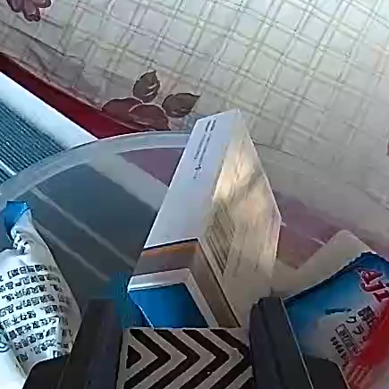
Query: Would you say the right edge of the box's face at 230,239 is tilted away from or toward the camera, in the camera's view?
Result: away
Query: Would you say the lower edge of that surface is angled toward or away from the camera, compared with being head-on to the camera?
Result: toward
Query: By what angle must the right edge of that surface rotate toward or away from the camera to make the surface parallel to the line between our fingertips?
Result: turn it 59° toward the camera
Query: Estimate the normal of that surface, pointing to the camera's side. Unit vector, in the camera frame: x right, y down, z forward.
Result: (0.86, -0.23, -0.45)
